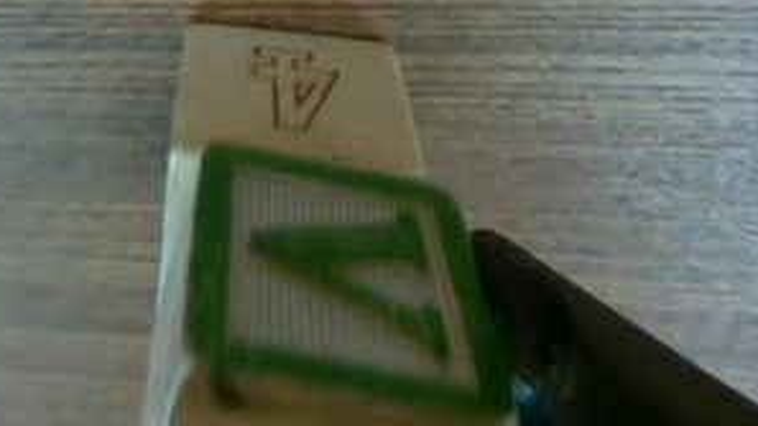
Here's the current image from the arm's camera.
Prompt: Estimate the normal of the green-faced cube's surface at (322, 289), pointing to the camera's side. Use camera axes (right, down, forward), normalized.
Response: x=0.22, y=-0.70, z=-0.68

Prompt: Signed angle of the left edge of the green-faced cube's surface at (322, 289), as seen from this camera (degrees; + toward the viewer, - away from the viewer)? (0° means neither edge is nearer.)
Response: 14

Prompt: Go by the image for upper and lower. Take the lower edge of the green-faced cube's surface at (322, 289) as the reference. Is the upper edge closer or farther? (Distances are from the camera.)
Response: farther

